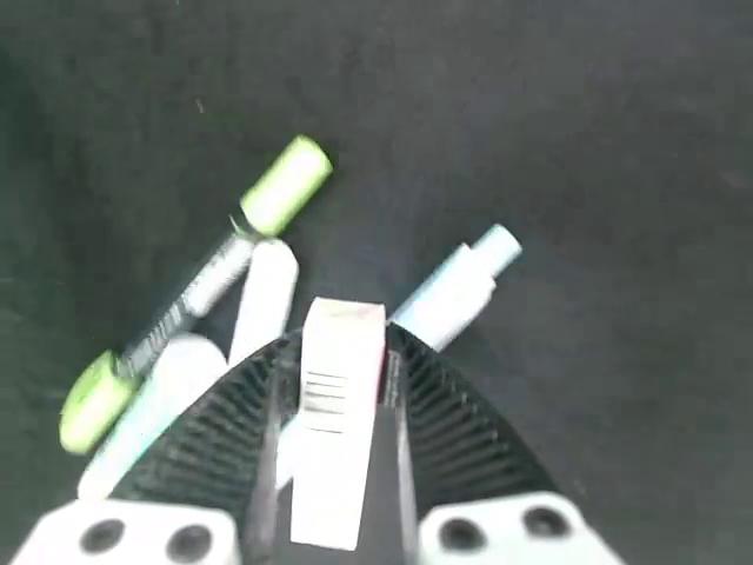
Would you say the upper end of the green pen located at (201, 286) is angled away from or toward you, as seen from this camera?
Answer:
toward
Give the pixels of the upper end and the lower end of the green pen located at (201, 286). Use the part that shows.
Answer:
(324, 151) and (56, 443)
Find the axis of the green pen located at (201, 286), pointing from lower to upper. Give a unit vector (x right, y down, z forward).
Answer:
[0.69, -0.62, -0.37]
